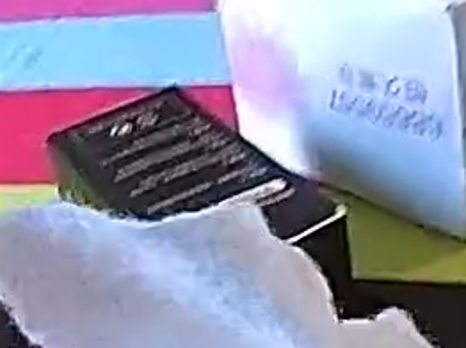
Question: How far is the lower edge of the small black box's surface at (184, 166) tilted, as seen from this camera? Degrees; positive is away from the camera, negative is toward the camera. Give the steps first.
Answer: Normal (right, down, forward): [-0.16, -0.85, -0.49]
Result: -61

